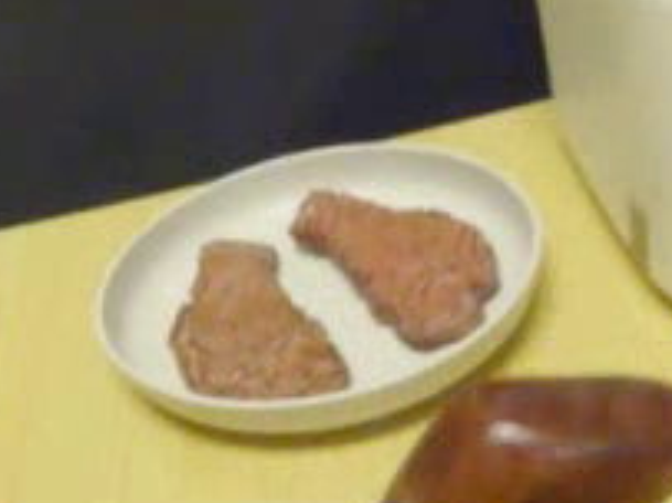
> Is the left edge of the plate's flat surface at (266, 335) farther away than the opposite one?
yes
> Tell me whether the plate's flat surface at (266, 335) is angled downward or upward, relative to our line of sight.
up
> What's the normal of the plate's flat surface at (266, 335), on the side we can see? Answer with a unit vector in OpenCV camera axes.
(-0.25, -0.76, -0.60)
